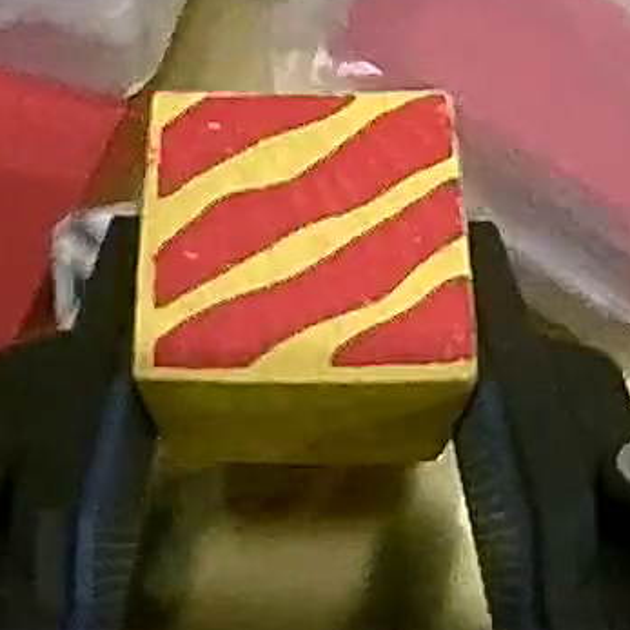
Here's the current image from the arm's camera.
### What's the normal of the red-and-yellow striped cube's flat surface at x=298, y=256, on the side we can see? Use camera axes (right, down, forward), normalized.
x=-0.02, y=-0.38, z=-0.93

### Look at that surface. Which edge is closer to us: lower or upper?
lower

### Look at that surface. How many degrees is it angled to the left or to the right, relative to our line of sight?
2 deg left

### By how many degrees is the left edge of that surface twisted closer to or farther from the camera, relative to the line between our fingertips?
2 deg farther

